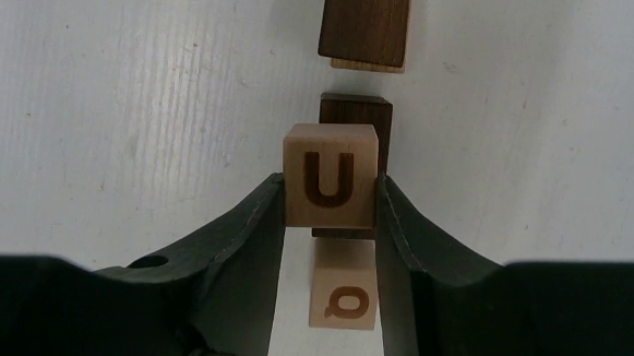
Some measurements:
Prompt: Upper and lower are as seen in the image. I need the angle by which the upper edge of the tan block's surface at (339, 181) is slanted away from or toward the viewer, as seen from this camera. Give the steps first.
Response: Normal (right, down, forward): (-0.02, 0.26, -0.96)
Result: toward the viewer by 16 deg

